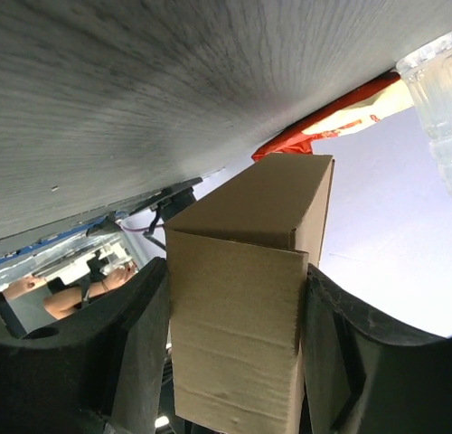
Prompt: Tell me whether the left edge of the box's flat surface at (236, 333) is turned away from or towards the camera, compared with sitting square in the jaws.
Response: Away.

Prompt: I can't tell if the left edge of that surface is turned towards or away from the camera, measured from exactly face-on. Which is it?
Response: Away.

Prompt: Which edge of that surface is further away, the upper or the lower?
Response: Lower.

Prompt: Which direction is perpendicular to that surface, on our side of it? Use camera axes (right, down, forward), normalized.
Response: [-0.34, 0.31, -0.89]

